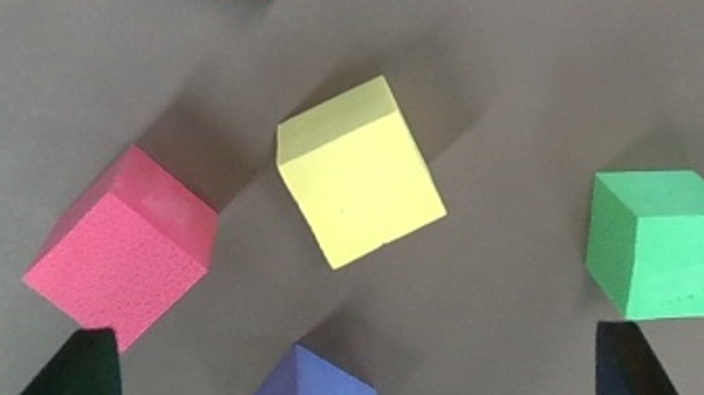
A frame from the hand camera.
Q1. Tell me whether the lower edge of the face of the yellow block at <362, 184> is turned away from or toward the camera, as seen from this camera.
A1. Away.

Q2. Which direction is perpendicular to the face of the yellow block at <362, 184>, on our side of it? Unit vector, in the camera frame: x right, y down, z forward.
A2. (0.06, 0.43, -0.90)

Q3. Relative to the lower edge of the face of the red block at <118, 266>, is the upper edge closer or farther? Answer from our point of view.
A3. Closer.

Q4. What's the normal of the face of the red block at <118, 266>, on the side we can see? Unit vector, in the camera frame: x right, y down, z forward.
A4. (0.10, 0.42, -0.90)

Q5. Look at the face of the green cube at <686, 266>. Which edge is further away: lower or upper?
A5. Lower.

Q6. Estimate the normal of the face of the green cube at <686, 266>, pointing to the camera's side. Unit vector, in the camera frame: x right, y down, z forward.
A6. (0.06, 0.42, -0.91)

